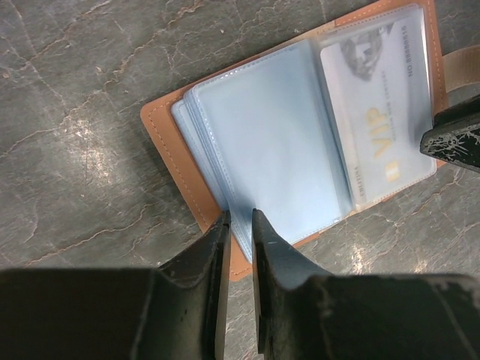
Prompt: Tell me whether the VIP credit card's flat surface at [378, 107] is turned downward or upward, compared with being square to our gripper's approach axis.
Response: Up

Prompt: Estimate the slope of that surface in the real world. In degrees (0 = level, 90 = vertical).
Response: 1°

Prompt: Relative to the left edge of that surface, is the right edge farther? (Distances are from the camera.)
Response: Yes

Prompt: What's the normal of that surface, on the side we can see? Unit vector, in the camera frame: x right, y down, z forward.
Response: (0.28, 0.26, -0.92)

